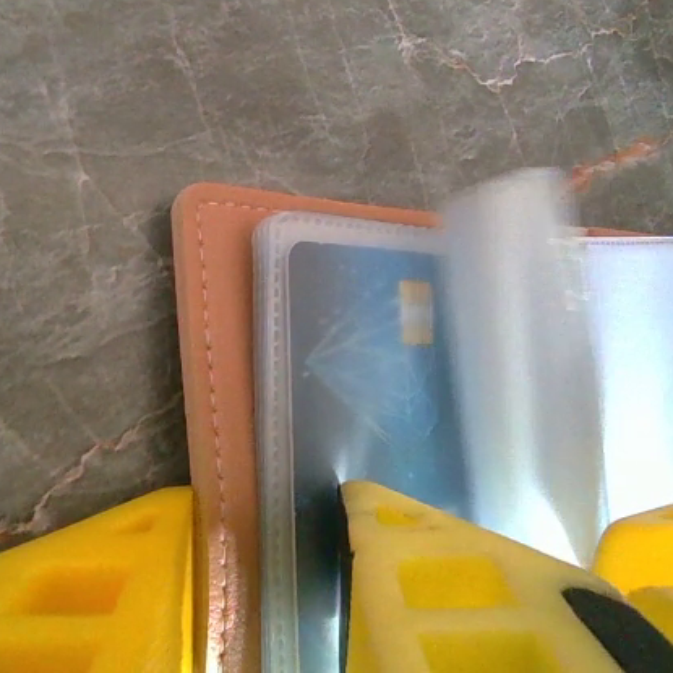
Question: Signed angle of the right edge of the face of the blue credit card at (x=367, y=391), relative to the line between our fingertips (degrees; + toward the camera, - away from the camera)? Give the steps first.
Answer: Normal (right, down, forward): [0.63, -0.03, -0.77]
Line between the fingertips: [1.00, -0.02, 0.08]
Result: -34

